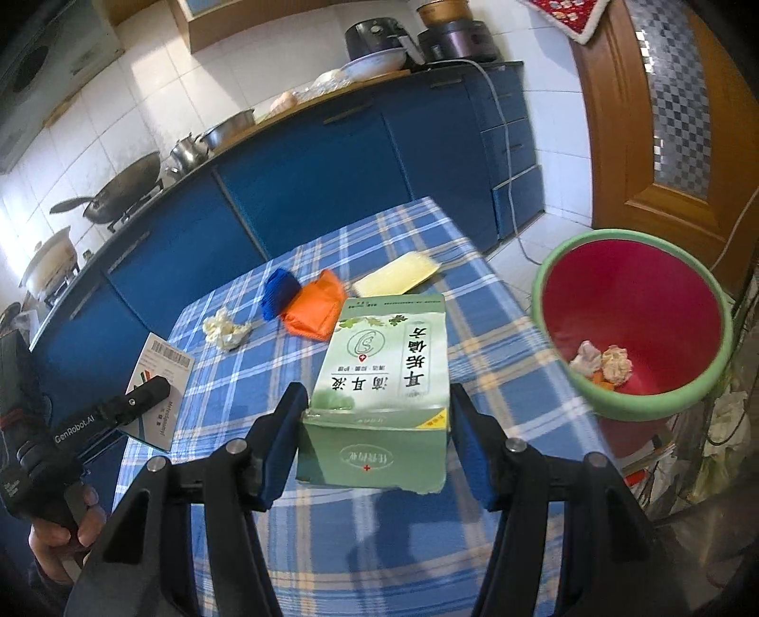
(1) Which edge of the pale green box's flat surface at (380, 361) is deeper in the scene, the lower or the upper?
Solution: the upper edge
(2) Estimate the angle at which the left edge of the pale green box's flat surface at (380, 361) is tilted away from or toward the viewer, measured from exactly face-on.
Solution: 13 deg away from the viewer
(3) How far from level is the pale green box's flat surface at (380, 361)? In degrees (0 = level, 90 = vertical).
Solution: 10 deg
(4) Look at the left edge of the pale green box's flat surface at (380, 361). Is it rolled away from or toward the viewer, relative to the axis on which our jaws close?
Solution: away from the viewer
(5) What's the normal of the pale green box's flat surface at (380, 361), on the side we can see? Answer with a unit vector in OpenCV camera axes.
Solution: [-0.18, -0.76, -0.62]
